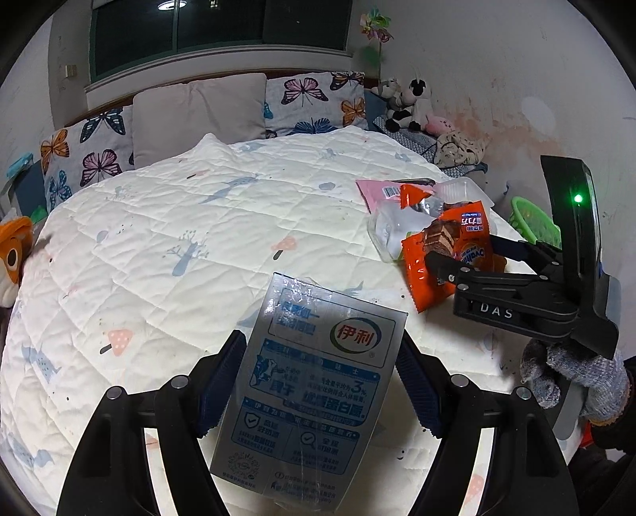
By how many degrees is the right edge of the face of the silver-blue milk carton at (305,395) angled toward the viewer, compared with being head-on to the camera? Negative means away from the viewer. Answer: 4
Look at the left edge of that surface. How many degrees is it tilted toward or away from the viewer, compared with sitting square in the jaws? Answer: Away by 2 deg
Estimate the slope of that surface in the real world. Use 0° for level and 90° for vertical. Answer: 17 deg
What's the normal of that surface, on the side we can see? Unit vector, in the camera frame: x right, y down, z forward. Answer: [-0.02, -0.46, -0.89]
